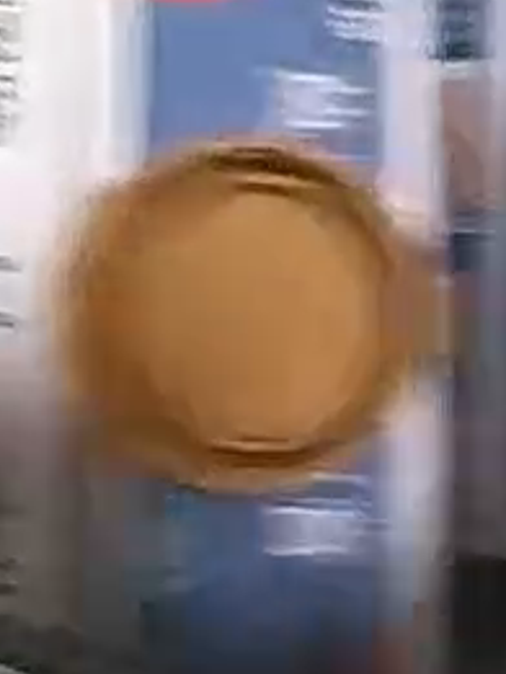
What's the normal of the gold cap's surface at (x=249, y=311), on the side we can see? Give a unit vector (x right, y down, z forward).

[-0.06, 0.03, -1.00]

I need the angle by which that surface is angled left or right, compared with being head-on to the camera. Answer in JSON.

{"direction": "left", "degrees": 4}

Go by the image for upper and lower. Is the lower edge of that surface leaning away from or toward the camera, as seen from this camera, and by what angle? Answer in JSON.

{"direction": "away", "degrees": 1}

